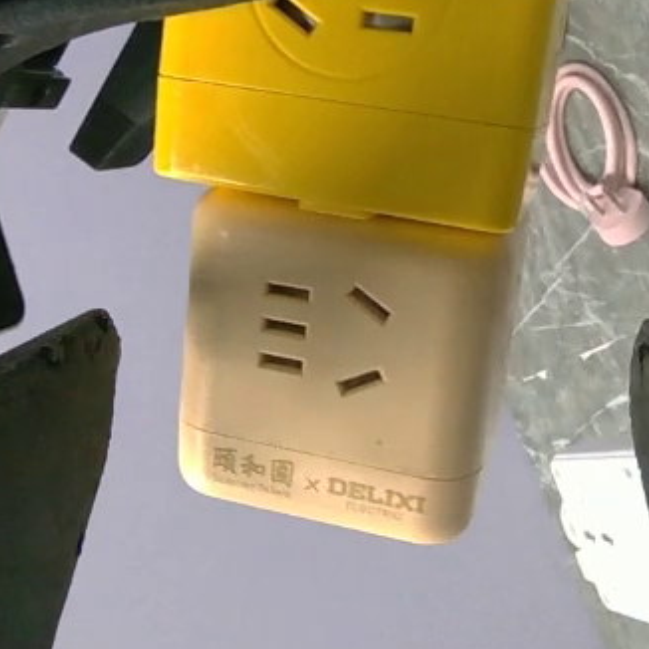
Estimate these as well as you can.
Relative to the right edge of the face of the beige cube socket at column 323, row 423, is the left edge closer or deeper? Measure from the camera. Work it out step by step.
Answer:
Normal (right, down, forward): (-0.32, 0.30, -0.90)
Result: Deeper
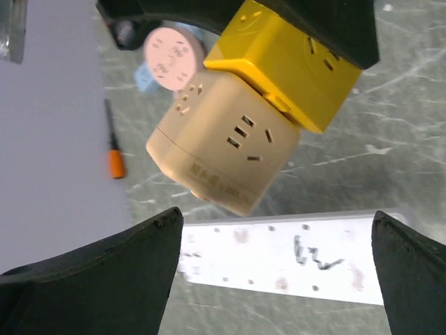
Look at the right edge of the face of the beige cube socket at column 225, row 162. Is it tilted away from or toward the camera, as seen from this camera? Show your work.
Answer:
Normal (right, down, forward): (0.32, 0.24, -0.92)
Result: Away from the camera
